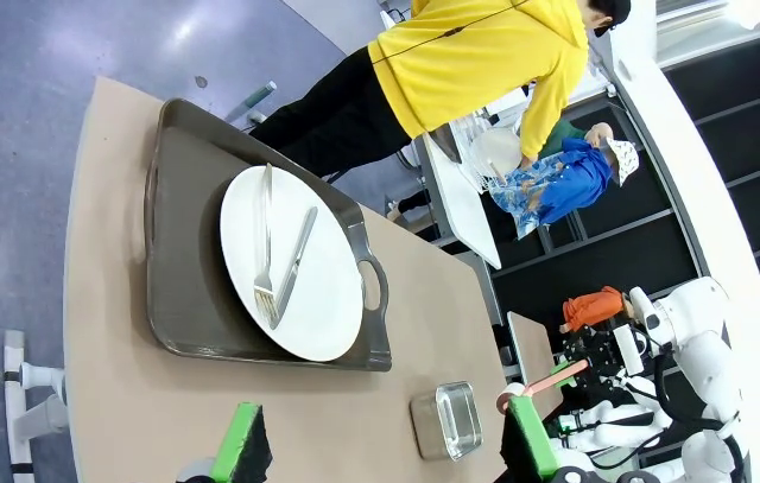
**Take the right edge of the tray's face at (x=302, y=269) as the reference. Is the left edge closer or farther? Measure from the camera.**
closer

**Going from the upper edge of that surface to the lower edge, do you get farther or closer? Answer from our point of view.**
closer

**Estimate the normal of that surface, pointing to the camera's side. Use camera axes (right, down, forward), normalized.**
x=0.79, y=-0.38, z=-0.48

